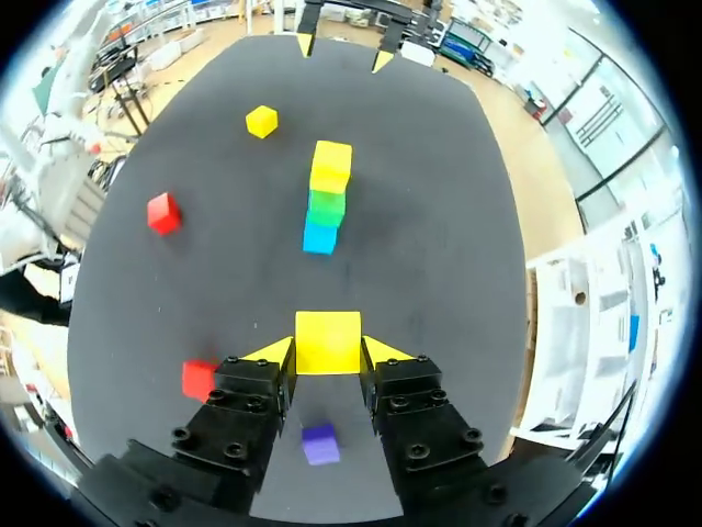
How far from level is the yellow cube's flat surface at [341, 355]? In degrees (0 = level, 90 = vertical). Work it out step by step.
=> Normal (right, down, forward): (0.12, -0.29, -0.95)
Up: (0.21, -0.27, -0.94)
Result: 5 degrees.
